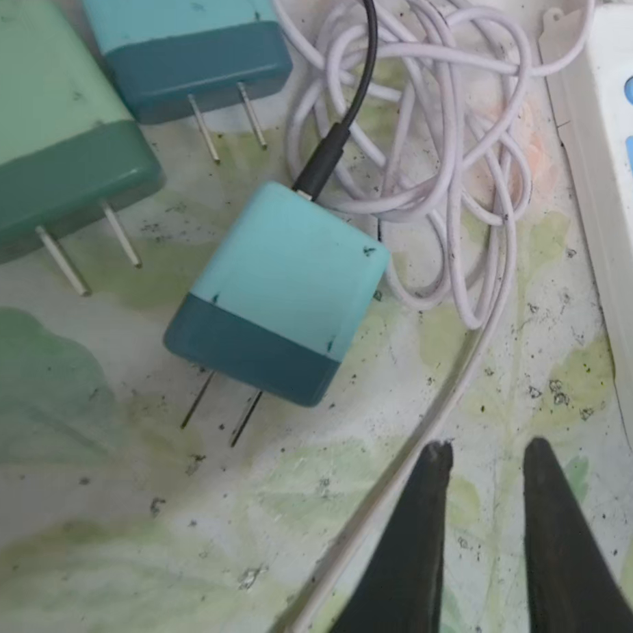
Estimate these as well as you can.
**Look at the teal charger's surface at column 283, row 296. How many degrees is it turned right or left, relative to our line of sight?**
4 degrees right

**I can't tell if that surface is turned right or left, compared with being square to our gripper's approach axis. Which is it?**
right

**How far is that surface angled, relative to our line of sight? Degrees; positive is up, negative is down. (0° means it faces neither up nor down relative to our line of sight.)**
-3

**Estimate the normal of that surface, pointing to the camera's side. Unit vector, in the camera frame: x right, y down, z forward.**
x=0.14, y=0.08, z=-0.99

